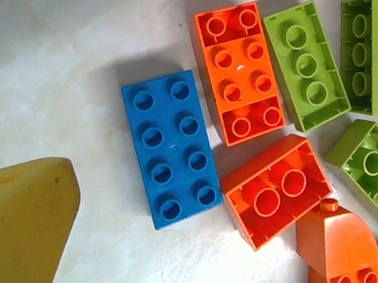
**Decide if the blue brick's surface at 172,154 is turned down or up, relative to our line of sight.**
down

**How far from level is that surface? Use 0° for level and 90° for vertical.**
2 degrees

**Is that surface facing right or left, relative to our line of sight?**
right

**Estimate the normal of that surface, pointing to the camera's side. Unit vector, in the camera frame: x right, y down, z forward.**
[0.23, 0.13, -0.97]

